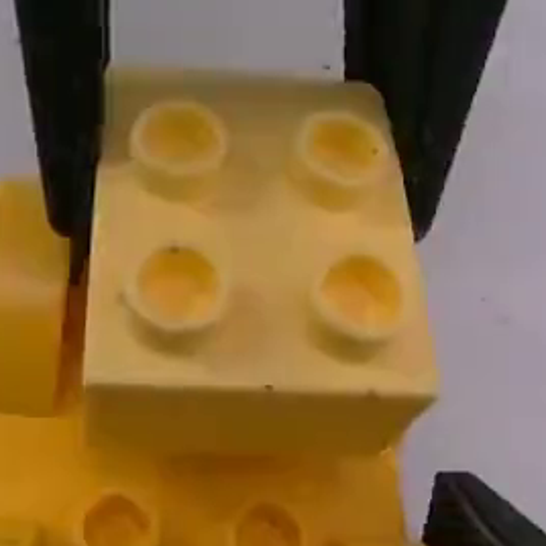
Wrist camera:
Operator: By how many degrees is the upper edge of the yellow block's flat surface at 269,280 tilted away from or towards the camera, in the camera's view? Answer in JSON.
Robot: {"direction": "away", "degrees": 29}
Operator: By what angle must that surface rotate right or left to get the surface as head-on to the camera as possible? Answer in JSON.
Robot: {"turn": "left", "degrees": 13}
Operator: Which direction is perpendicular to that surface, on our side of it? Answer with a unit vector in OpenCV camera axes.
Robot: (0.20, -0.48, -0.85)
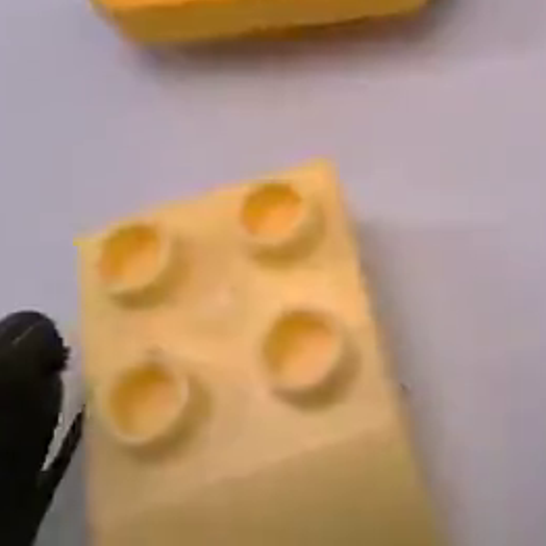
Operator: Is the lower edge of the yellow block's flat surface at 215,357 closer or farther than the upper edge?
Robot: Closer.
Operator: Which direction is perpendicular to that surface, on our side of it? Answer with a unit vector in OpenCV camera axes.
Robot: (-0.24, -0.41, -0.88)
